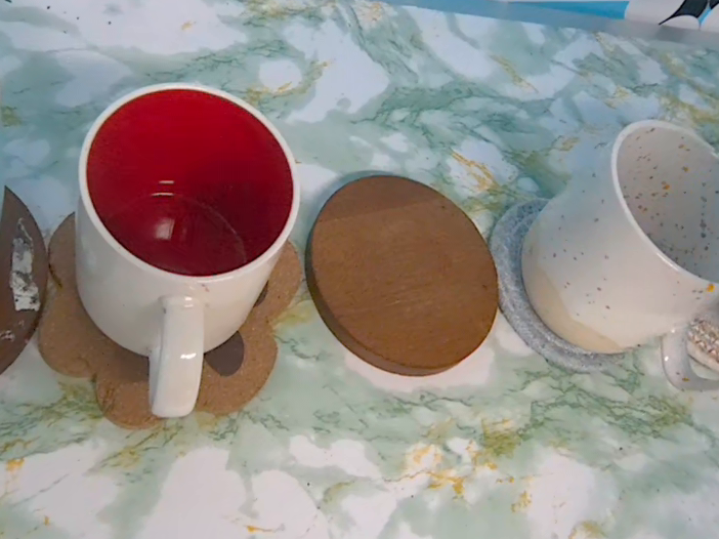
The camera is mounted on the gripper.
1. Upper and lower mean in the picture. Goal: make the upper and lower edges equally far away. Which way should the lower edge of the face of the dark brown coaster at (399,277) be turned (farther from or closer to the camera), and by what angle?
turn it 29° farther from the camera
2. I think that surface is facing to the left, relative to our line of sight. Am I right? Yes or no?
no
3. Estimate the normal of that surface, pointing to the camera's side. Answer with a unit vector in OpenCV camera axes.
x=0.34, y=-0.45, z=-0.82
